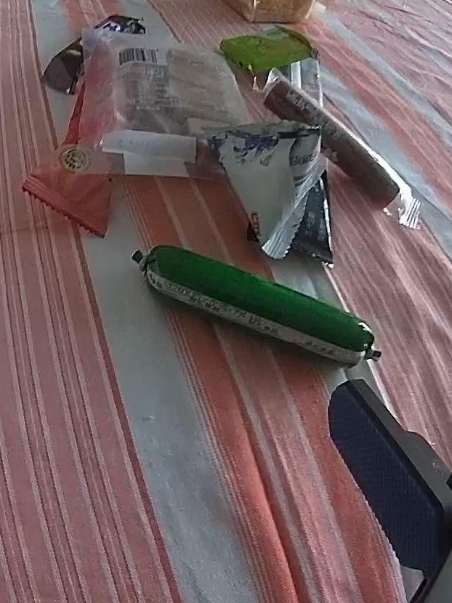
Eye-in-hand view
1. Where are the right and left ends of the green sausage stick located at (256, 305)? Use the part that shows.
(380, 352) and (131, 257)
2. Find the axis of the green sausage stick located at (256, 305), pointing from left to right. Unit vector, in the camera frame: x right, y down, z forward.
x=0.93, y=0.36, z=0.02
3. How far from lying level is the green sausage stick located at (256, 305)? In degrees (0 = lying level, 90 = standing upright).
0 deg
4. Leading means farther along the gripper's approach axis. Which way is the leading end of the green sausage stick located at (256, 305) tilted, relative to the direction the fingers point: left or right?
left
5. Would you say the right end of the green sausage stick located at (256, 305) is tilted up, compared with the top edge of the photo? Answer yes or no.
no
